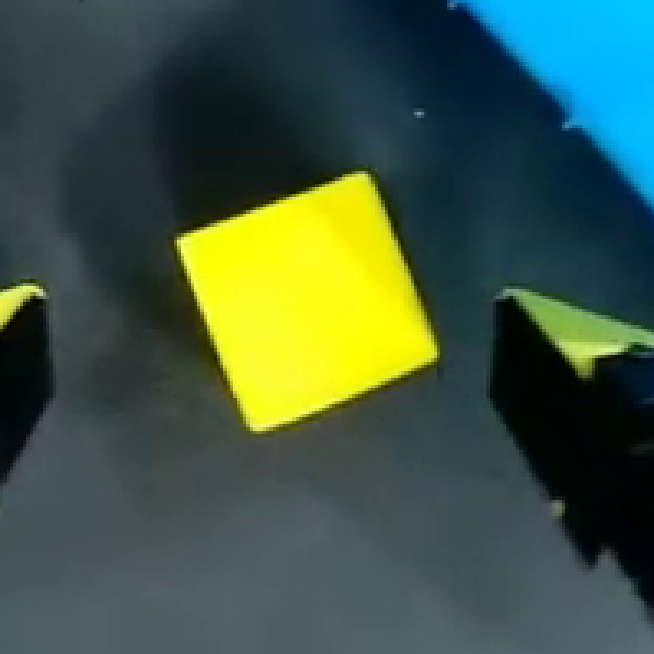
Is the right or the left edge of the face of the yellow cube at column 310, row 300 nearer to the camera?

left

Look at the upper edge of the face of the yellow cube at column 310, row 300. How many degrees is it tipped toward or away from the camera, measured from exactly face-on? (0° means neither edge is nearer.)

2 degrees toward

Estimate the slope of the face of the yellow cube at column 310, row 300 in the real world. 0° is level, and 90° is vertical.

2 degrees

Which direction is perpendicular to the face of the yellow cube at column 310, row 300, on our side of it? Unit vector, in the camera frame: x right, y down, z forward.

(0.19, 0.08, -0.98)

